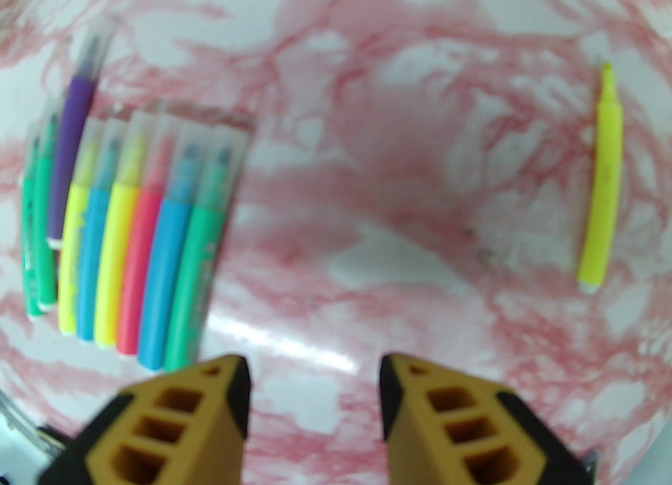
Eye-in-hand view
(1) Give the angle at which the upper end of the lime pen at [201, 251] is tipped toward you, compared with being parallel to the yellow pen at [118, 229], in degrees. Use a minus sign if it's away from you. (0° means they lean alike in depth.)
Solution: -3
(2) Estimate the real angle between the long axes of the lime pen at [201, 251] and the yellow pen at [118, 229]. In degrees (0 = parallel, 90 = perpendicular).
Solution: 3 deg.
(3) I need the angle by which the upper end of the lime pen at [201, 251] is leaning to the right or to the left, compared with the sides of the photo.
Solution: Right by 13 deg.
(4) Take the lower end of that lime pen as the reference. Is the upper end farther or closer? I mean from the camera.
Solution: Closer.
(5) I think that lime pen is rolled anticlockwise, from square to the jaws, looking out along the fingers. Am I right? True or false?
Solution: False.
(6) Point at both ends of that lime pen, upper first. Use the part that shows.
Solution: [234, 128] and [179, 374]
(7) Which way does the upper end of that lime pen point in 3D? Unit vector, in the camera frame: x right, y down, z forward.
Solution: [0.28, -0.95, -0.12]
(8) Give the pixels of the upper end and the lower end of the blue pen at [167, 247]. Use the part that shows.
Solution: [200, 124] and [148, 369]
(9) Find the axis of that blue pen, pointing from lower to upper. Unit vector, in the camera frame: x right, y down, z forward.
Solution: [0.29, -0.95, -0.13]
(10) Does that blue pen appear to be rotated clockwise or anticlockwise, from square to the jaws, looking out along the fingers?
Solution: Clockwise.
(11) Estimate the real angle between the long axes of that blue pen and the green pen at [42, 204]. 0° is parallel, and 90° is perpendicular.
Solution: 9 deg.
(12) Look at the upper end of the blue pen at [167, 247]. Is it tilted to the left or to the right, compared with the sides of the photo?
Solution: Right.
